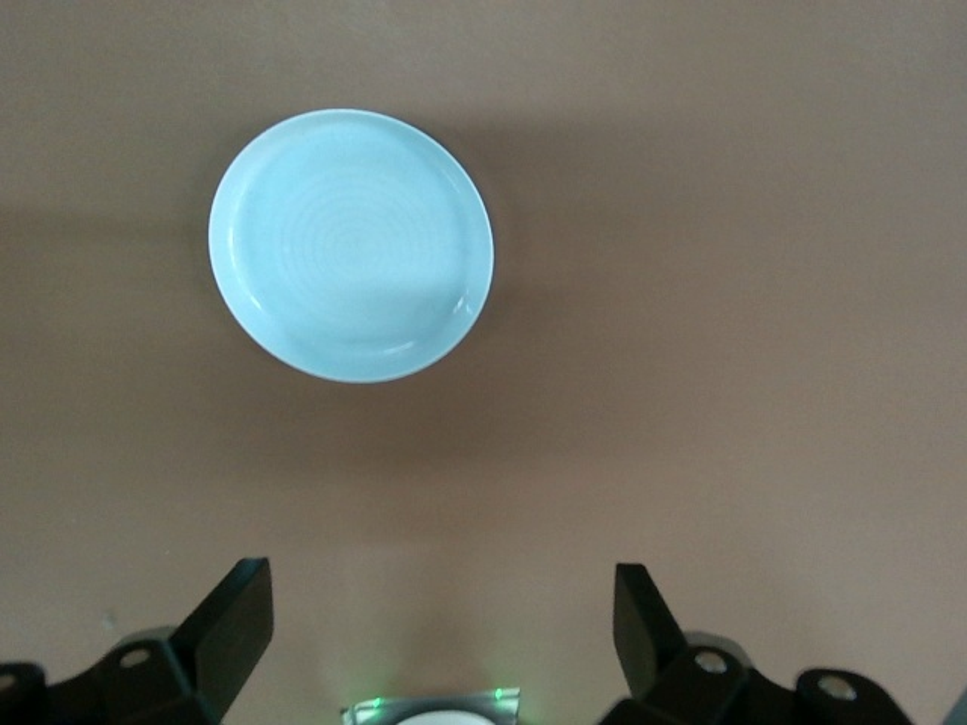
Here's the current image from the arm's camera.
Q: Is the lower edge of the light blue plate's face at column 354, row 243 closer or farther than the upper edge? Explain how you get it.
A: Normal (right, down, forward): (0.09, 0.45, -0.89)
Result: farther
